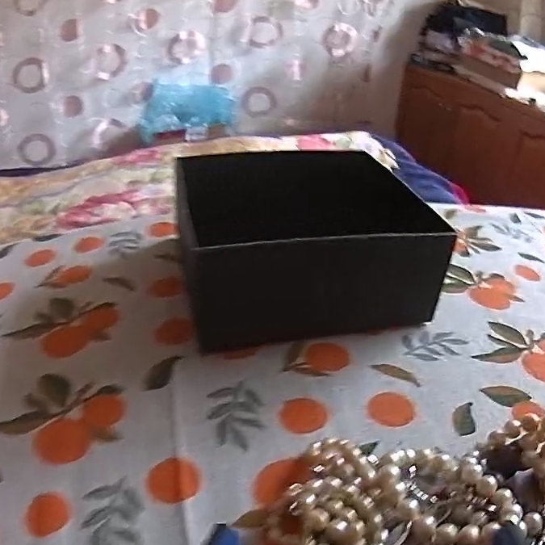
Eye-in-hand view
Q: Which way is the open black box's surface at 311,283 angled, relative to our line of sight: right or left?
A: right
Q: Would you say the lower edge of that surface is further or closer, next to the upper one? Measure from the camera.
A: further
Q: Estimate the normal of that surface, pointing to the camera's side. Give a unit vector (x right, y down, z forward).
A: [0.24, 0.53, -0.81]
